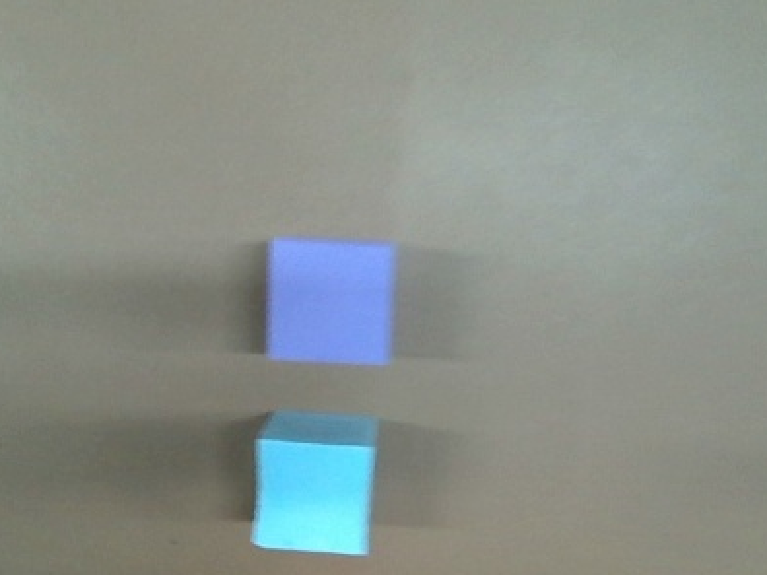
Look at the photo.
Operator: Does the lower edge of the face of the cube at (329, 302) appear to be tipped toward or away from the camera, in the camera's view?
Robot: Away
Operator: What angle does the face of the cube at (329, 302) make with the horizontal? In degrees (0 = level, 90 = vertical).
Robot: 2°
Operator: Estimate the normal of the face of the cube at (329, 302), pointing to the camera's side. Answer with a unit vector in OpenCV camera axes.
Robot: [0.01, 0.13, -0.99]
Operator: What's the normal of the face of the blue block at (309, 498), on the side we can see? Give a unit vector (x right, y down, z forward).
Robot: [0.02, 0.08, -1.00]
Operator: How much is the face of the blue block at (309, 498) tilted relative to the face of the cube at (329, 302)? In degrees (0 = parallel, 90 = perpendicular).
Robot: 3°
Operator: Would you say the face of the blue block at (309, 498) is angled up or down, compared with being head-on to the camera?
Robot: Down
